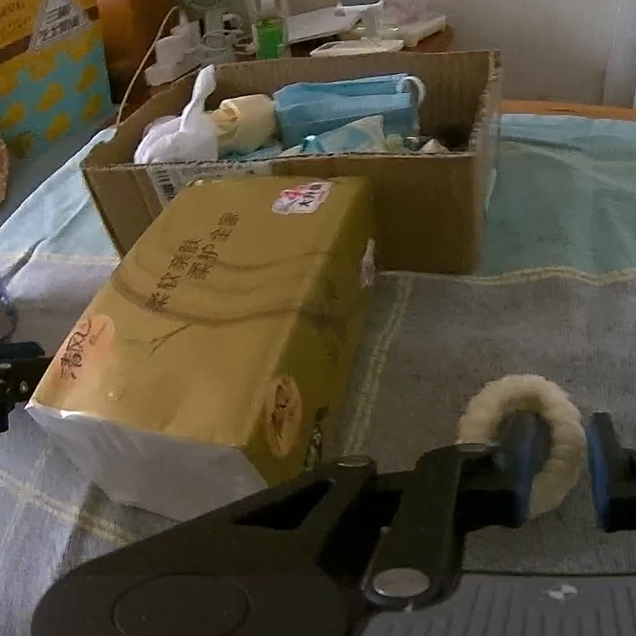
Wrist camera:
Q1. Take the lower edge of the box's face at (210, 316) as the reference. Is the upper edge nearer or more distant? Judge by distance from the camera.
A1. more distant

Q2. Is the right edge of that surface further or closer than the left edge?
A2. closer

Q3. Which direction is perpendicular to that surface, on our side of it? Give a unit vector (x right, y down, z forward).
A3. (-0.22, -0.70, -0.68)

